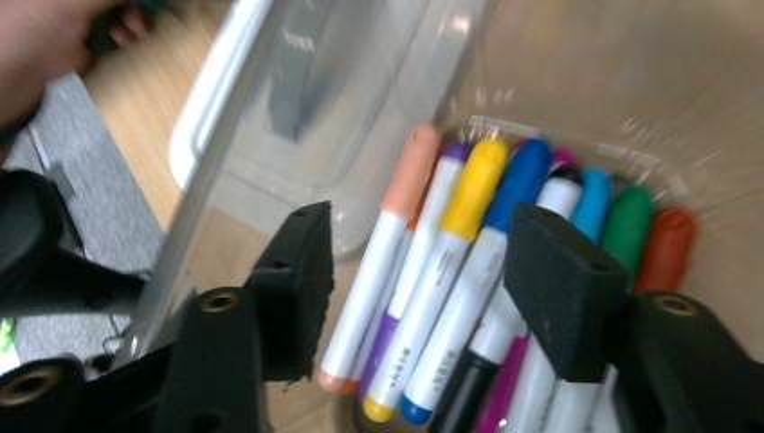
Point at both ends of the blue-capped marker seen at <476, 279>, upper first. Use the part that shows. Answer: <539, 139> and <411, 422>
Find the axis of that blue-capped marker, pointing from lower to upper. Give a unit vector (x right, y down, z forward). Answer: (0.41, -0.91, -0.01)
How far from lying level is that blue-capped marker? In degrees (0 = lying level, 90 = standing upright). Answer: 5 degrees
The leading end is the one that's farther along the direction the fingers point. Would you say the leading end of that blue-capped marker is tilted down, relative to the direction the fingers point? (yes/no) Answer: no
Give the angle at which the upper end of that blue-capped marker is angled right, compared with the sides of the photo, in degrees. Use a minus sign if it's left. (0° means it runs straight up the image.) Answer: 24
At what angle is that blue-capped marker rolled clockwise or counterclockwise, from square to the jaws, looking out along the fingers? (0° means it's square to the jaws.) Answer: clockwise by 25 degrees
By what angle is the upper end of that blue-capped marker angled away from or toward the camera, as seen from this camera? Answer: toward the camera by 3 degrees
